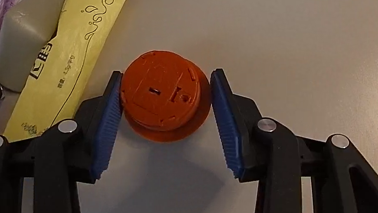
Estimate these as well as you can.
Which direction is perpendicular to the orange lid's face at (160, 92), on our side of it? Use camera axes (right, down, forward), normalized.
x=-0.06, y=-0.15, z=-0.99
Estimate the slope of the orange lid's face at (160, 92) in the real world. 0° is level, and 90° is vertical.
5°
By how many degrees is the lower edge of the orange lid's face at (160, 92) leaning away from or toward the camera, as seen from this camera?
12° toward
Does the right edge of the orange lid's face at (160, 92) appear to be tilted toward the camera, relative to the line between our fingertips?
yep
